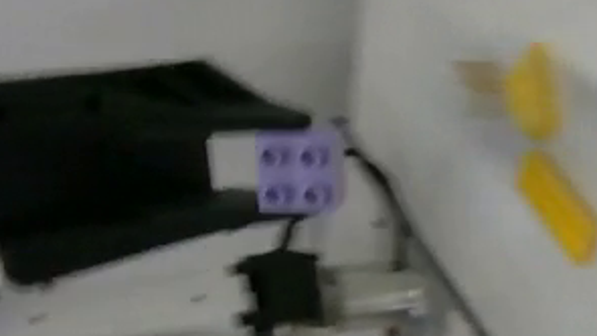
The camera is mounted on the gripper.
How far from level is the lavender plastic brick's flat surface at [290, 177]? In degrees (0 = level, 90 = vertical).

64 deg

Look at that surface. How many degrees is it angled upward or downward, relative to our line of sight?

Down by 12 deg

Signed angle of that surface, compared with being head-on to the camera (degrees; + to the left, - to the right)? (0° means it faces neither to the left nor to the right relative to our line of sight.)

14

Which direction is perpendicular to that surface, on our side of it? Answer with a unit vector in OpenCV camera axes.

x=-0.23, y=0.18, z=-0.96

